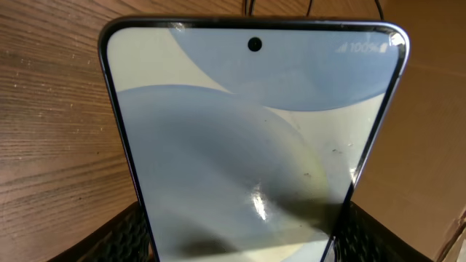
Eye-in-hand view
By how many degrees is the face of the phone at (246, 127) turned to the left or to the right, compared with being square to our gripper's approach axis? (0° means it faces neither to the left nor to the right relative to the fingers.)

0°

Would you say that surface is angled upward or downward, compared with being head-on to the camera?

down

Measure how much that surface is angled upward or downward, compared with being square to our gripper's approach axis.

4° down

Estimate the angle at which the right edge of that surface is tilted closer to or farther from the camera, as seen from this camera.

3° farther

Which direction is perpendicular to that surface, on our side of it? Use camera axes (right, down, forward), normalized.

(-0.01, 0.50, -0.87)

